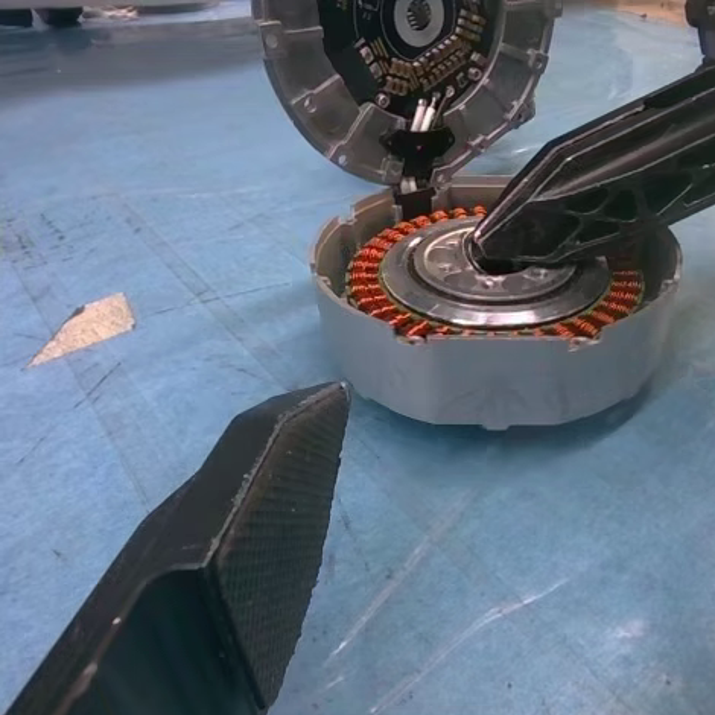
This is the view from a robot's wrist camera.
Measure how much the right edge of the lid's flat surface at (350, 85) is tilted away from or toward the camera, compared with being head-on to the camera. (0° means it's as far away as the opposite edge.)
38° away
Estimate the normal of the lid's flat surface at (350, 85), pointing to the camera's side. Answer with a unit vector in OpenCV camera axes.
(0.63, 0.34, -0.70)
